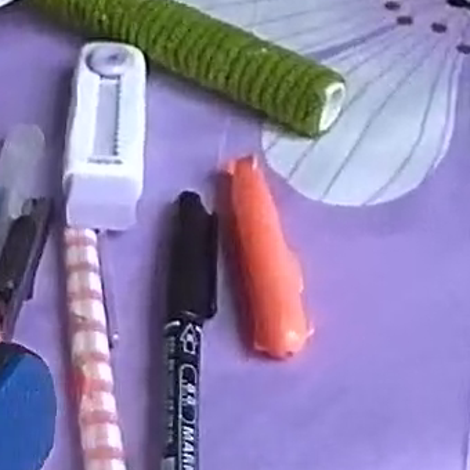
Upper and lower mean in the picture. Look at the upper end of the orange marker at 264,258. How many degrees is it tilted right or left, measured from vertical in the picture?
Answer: 13 degrees left
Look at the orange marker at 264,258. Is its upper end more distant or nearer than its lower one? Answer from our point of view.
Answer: More distant
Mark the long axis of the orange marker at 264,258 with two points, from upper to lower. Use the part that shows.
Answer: 242,157 and 288,358
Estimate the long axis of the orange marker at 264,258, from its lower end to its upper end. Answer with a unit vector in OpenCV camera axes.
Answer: x=-0.15, y=-0.78, z=0.61
